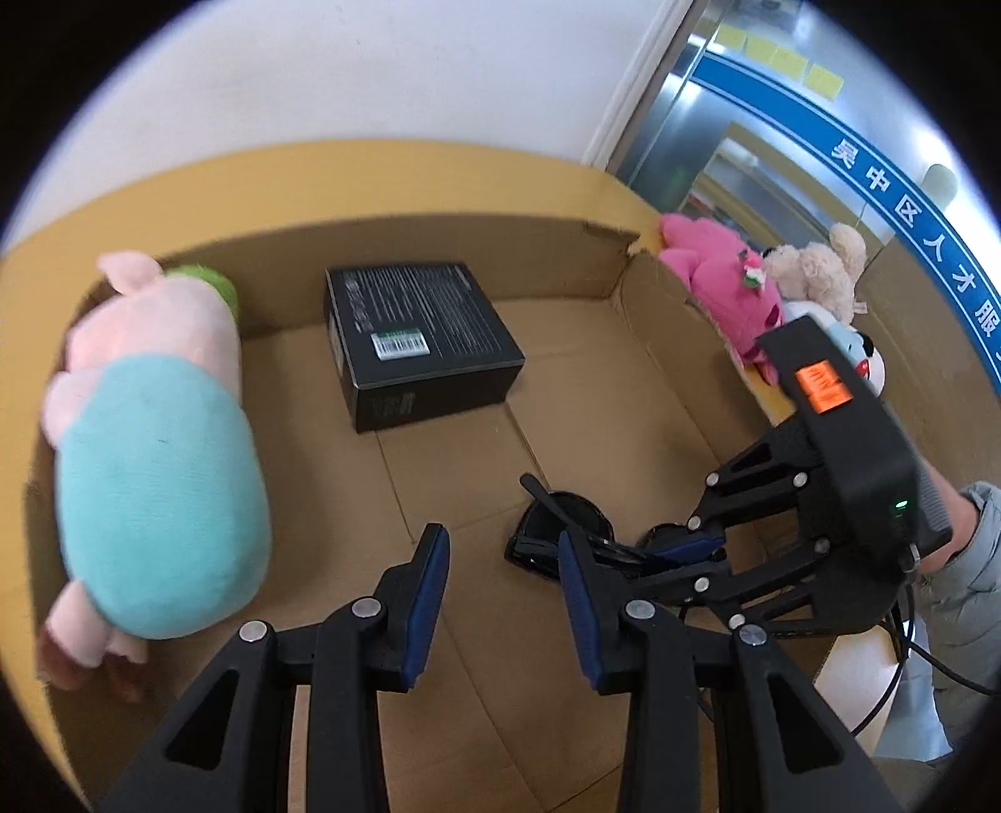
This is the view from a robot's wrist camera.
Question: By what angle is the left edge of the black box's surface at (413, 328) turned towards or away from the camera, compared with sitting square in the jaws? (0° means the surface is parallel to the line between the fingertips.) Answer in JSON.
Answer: {"direction": "towards", "degrees": 19}

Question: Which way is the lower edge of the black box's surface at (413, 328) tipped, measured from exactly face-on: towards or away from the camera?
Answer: towards

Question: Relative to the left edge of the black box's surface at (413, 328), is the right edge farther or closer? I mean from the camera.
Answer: farther

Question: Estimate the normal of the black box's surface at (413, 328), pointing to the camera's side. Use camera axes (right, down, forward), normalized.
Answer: [0.34, -0.55, -0.76]

